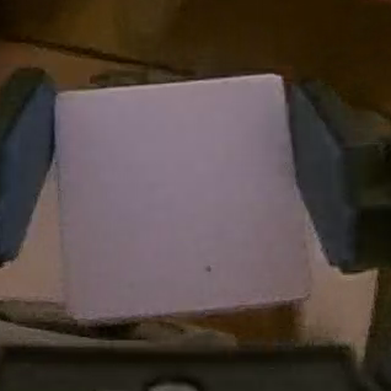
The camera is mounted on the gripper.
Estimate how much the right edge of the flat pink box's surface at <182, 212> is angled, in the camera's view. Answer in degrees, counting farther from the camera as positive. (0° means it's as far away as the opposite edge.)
-5
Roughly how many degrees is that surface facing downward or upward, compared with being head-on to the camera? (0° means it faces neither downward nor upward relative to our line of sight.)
9° up
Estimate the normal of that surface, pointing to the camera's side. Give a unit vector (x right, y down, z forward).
(-0.07, -0.18, -0.98)
